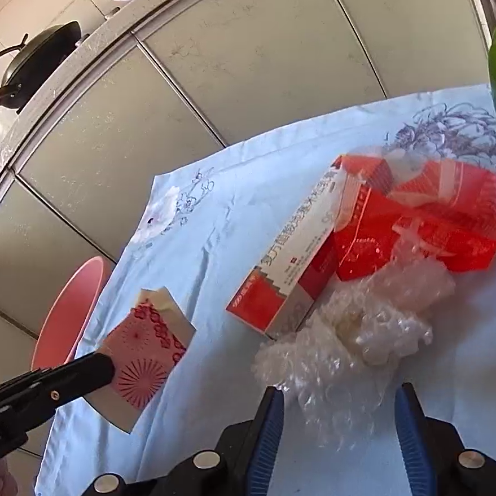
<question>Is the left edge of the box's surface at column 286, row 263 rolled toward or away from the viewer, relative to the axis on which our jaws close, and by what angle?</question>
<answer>Away by 24°.</answer>
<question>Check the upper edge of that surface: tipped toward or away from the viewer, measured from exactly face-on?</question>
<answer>Away.</answer>
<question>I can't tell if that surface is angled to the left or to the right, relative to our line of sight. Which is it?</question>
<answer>Left.</answer>
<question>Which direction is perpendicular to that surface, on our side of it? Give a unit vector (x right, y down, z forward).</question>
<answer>(-0.59, -0.57, -0.58)</answer>
